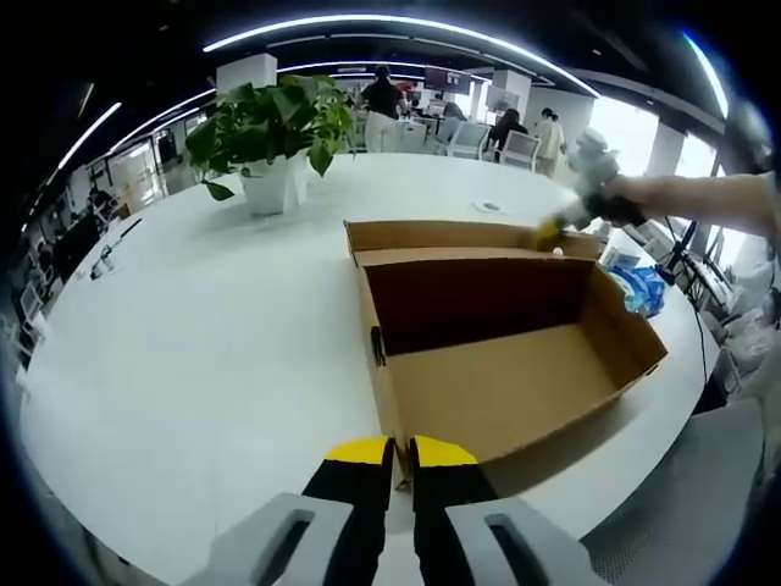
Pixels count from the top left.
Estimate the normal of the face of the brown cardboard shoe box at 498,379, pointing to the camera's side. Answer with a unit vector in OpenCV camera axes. (0.04, -0.75, -0.66)
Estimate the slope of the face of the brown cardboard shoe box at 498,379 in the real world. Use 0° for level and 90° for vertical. 0 degrees
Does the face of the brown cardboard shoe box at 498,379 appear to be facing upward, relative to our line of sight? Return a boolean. True
